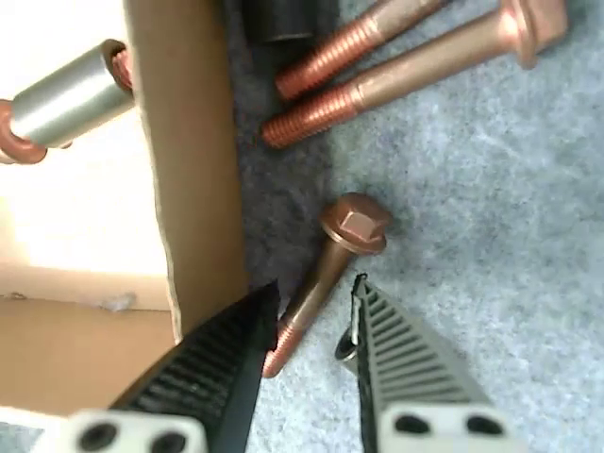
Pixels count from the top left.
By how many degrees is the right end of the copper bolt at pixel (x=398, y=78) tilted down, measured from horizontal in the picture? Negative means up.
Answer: -24
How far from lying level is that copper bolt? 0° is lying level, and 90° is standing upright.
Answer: 7°.
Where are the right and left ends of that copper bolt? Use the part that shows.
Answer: (x=565, y=6) and (x=263, y=138)
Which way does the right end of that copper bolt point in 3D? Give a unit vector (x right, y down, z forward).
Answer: x=0.86, y=-0.28, z=-0.42
